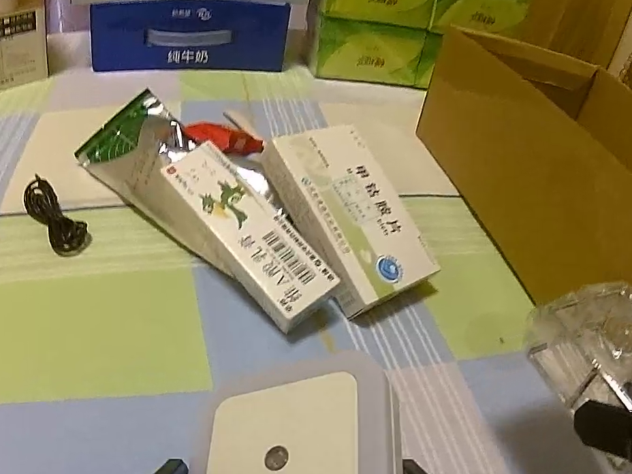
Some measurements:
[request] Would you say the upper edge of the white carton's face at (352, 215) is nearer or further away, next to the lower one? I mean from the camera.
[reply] further away
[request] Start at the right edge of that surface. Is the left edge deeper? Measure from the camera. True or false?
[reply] false
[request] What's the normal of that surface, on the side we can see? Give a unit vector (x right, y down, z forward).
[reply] [0.43, -0.45, -0.78]
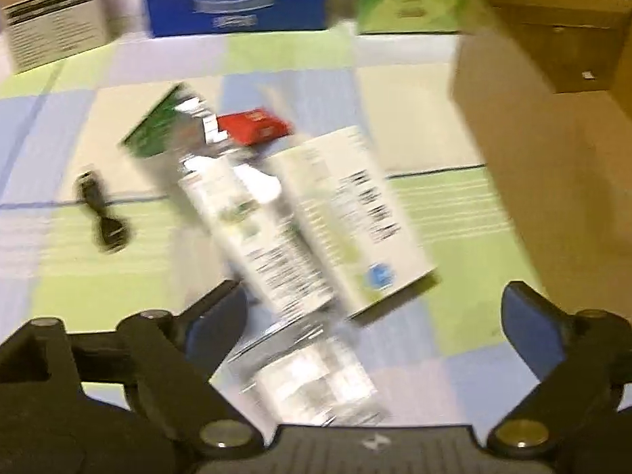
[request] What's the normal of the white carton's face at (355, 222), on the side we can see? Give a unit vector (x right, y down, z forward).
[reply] [0.24, -0.28, -0.93]
